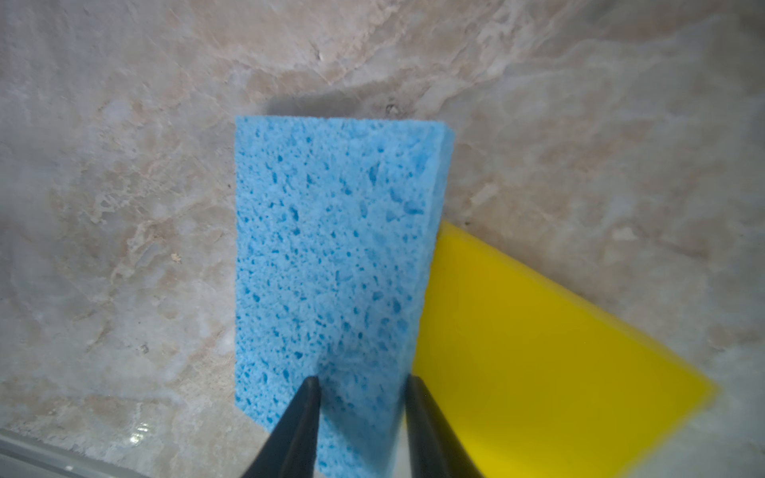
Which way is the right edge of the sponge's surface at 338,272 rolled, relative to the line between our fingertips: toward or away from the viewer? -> Toward the viewer.
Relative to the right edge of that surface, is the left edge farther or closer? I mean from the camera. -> Farther.
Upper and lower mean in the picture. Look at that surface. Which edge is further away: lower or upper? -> The lower edge.
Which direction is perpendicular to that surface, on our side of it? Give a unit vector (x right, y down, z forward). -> (-0.42, 0.15, -0.90)
